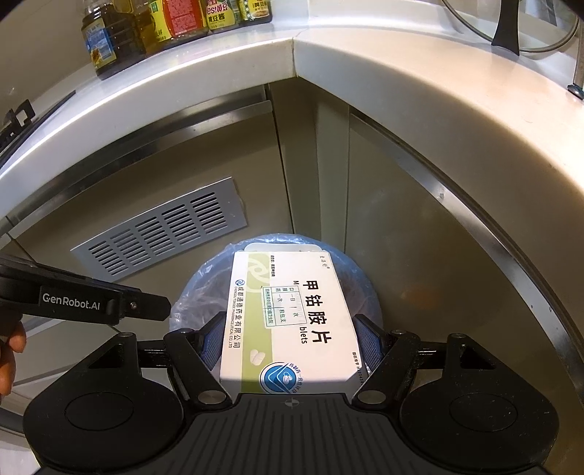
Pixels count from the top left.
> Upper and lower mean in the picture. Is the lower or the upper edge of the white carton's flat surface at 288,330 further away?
the upper edge
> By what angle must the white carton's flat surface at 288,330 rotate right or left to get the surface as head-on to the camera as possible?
turn it left by 2°
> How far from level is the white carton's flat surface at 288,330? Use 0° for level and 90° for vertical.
20°
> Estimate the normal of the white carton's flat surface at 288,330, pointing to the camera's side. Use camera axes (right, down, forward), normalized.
(0.04, -0.85, -0.52)
